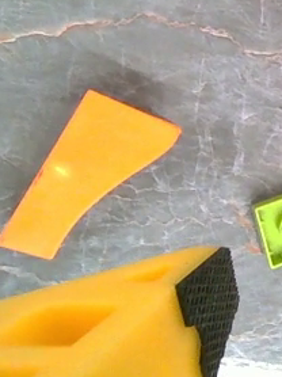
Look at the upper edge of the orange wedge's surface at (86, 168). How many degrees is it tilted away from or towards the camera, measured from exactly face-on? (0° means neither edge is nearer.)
towards by 7 degrees
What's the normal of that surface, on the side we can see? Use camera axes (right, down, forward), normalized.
x=0.03, y=0.16, z=-0.99
